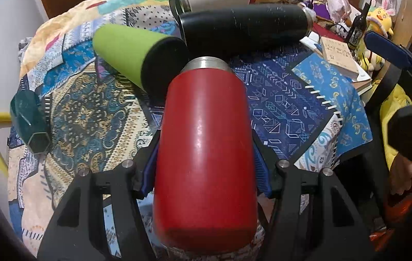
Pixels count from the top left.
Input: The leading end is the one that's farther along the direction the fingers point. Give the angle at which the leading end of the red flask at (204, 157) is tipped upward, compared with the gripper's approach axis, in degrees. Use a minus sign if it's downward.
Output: 38
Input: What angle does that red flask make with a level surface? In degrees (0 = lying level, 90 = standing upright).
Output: 1°
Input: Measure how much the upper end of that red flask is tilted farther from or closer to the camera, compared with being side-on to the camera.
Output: farther from the camera by 20°
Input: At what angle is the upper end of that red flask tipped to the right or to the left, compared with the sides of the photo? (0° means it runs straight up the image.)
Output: 0°
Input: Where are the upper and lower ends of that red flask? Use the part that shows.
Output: (204, 57) and (205, 254)
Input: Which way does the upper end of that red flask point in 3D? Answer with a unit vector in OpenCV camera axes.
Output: (0.00, -0.92, 0.39)
